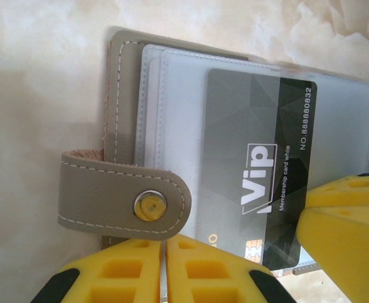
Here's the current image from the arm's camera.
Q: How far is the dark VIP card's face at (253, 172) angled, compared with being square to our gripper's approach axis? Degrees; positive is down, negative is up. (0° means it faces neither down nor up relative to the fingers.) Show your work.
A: Normal (right, down, forward): [0.41, 0.08, -0.91]
Fingers: [-0.07, -0.43, 0.90]
Result: -21
